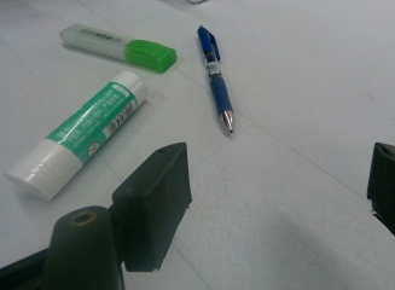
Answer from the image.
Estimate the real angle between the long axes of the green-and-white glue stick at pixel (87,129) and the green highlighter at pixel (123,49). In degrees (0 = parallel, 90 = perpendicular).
88°.
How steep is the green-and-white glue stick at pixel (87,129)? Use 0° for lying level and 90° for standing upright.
0°.
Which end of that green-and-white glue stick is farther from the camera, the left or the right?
Right.
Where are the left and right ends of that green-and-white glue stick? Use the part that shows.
(24,189) and (140,79)
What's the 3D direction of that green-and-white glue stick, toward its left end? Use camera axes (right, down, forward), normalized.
(-0.47, 0.73, -0.50)
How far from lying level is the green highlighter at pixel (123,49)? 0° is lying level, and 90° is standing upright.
1°.
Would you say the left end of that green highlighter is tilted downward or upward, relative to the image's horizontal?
Up.
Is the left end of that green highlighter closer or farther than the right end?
Farther.
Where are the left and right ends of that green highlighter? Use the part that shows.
(59,31) and (175,63)
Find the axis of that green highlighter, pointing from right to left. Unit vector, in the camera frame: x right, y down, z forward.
(-0.85, -0.32, 0.42)
